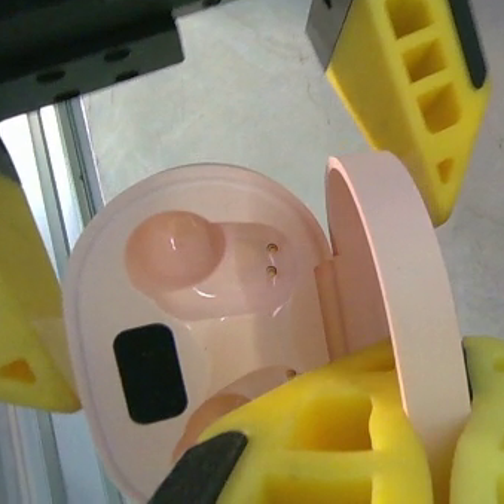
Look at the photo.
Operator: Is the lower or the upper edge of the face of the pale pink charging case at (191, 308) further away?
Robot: Lower
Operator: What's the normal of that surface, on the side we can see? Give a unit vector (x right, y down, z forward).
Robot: (0.07, 0.17, -0.98)
